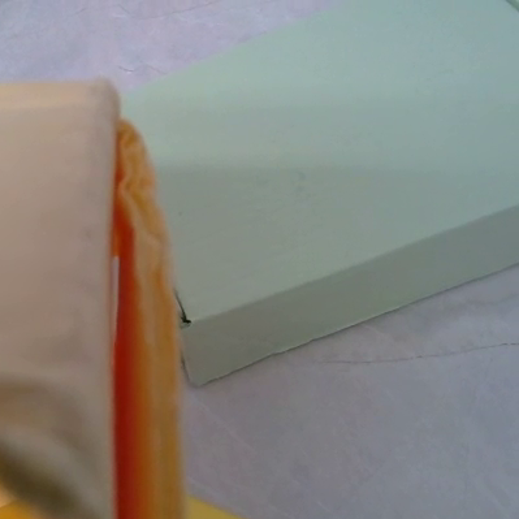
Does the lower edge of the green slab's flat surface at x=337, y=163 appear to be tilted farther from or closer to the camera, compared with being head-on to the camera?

Closer to the camera.

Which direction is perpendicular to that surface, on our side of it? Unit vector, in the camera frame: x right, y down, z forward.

x=0.02, y=-0.52, z=-0.86

